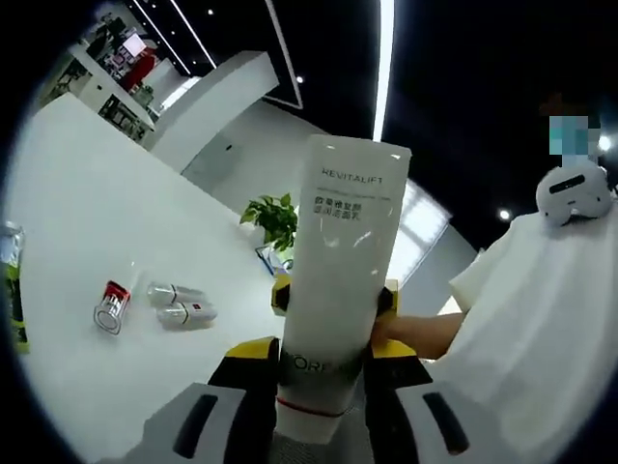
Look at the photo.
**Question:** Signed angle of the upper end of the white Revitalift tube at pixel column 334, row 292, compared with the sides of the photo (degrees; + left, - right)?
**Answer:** -11

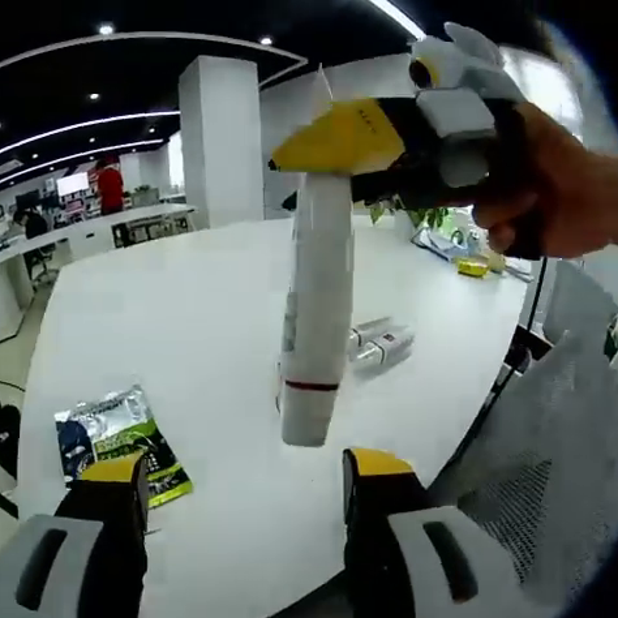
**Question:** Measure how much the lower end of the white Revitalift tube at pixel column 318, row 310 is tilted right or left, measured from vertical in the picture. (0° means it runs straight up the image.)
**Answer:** 5 deg left

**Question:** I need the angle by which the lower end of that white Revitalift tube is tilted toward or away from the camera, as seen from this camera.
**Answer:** 7 deg away

